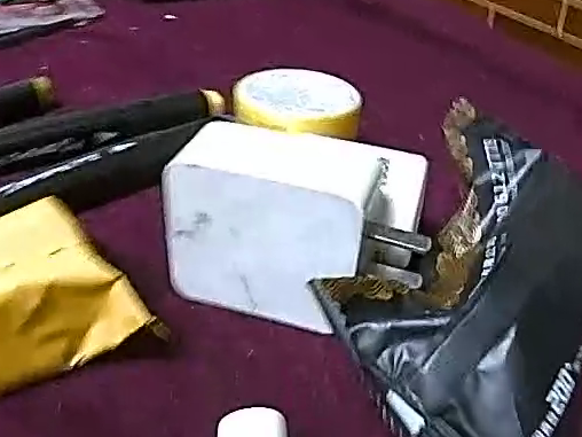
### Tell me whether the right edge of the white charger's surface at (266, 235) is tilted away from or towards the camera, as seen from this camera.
towards the camera

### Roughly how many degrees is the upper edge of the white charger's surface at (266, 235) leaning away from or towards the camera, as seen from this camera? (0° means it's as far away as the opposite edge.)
towards the camera by 33°

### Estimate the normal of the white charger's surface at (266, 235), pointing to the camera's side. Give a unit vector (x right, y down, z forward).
x=-0.30, y=0.49, z=-0.82

